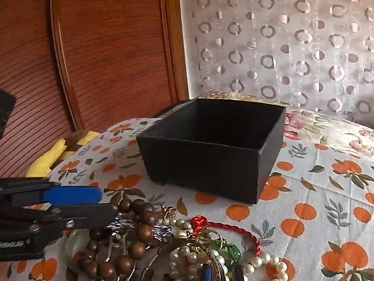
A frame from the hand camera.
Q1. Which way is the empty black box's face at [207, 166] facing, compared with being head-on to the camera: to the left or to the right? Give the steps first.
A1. Normal (right, down, forward): [-0.52, 0.45, -0.72]
Result: left

